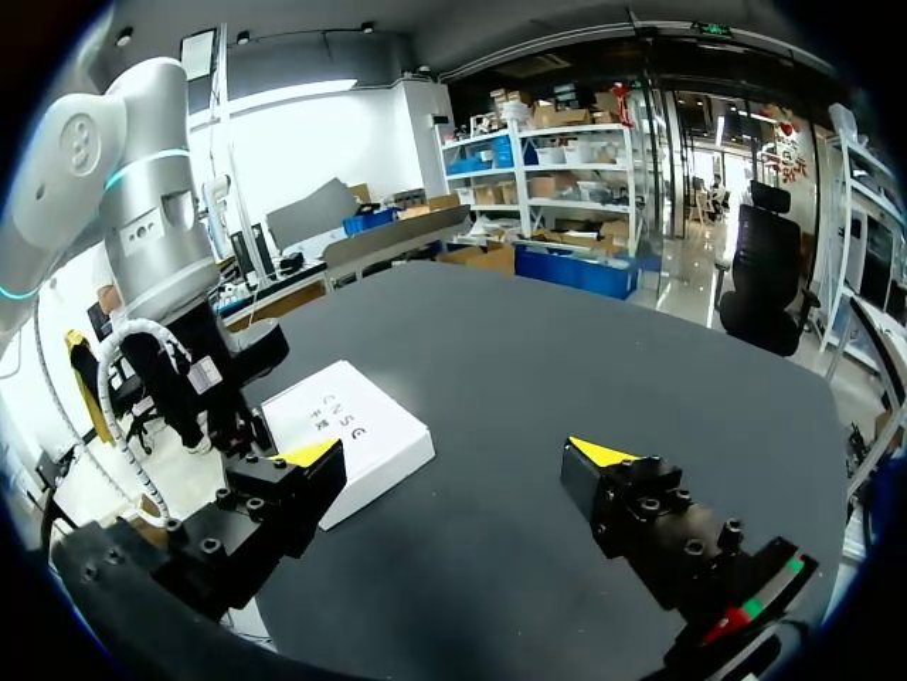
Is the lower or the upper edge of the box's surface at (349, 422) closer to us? Lower
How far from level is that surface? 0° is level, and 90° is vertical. 1°
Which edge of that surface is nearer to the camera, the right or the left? Right
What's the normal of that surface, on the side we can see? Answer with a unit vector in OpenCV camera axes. x=-0.14, y=-0.85, z=-0.51
